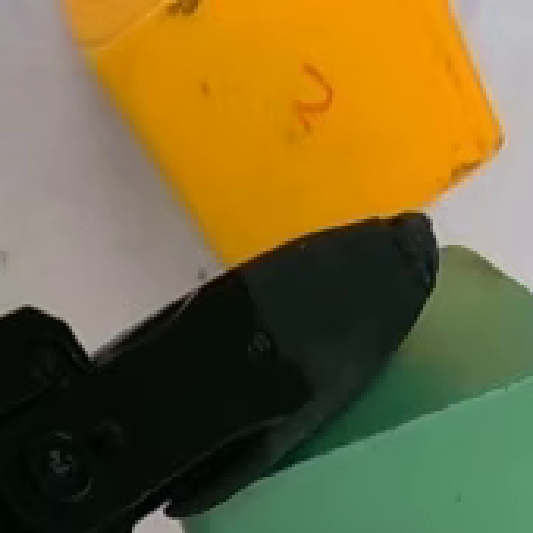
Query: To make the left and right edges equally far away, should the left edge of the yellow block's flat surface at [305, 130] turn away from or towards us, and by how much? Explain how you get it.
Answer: Normal (right, down, forward): [0.25, 0.43, -0.87]
Result: turn it 17 deg away from us
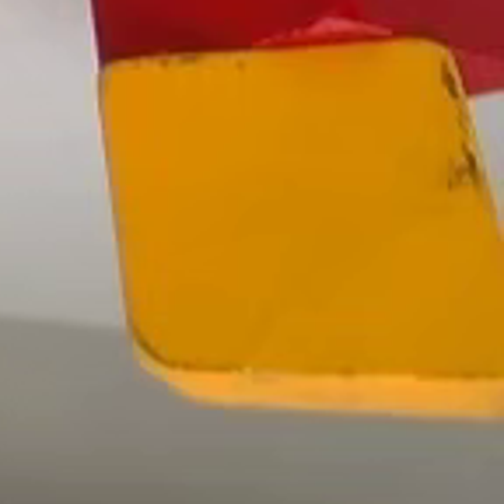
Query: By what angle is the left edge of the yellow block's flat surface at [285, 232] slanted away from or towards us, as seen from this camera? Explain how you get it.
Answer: Normal (right, down, forward): [-0.11, -0.18, -0.98]
Result: 5 deg away
